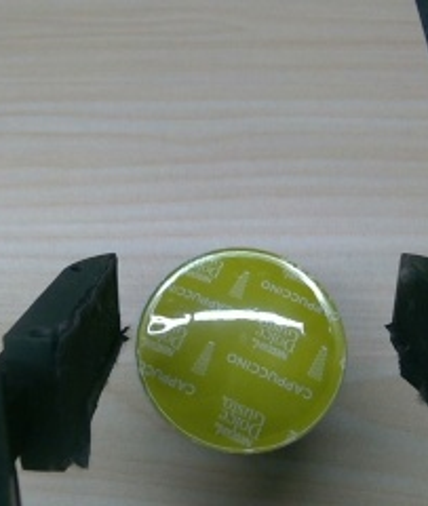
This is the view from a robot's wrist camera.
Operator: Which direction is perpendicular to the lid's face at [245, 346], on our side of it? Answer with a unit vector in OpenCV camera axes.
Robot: (-0.06, -0.42, -0.90)
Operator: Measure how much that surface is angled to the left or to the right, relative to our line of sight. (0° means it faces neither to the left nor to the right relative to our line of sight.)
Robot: 0 degrees
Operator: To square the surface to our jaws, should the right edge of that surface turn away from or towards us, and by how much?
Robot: turn it 4 degrees away from us
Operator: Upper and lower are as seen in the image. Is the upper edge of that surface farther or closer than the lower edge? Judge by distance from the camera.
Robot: farther
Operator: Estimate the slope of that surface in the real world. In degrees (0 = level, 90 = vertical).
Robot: 2 degrees
